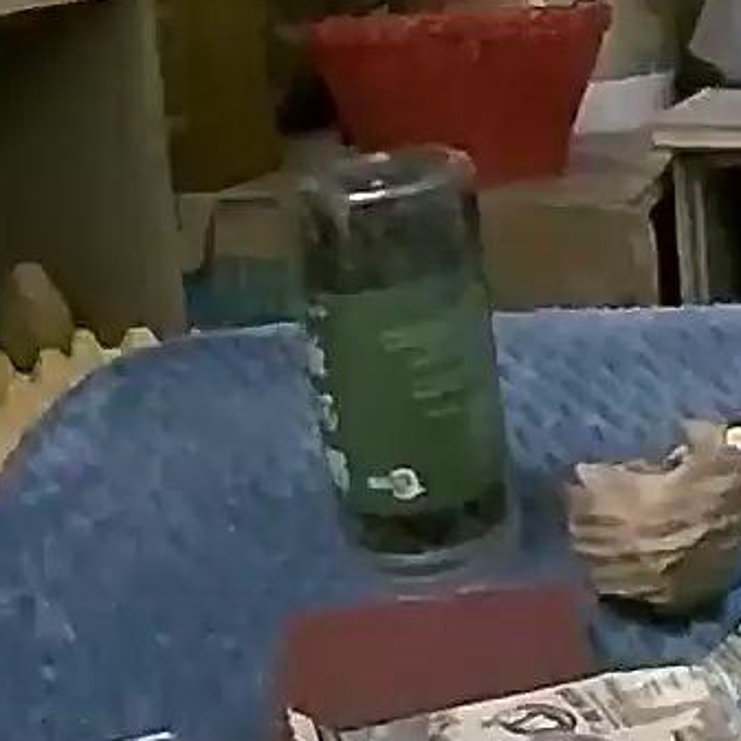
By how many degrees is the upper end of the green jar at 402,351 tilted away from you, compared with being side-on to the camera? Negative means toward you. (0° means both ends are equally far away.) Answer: -18
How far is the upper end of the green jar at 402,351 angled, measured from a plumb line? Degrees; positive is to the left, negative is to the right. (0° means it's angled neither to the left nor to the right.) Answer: 1
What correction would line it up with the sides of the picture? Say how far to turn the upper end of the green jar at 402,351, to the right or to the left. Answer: turn it right by 8 degrees
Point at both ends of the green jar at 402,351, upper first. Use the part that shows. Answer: 377,148 and 432,555
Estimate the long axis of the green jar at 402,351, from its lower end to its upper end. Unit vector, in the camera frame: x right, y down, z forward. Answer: x=-0.14, y=-0.94, z=-0.31
